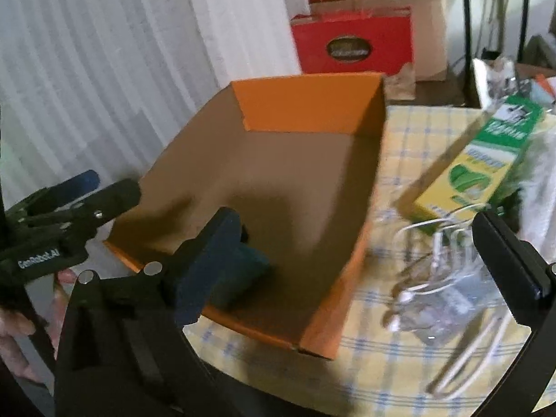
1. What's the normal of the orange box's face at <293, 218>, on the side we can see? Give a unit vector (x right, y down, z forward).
x=-0.34, y=-0.56, z=-0.76
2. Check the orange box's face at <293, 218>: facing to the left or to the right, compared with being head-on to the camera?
left
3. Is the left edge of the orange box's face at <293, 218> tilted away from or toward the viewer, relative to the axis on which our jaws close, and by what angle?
8 degrees away
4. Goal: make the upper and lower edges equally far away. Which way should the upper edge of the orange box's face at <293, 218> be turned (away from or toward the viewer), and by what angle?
turn it 34 degrees toward the viewer
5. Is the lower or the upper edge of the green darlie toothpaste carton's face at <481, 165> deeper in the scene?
upper
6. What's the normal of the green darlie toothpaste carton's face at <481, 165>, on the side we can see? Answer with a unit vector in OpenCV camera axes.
x=-0.33, y=-0.57, z=-0.75
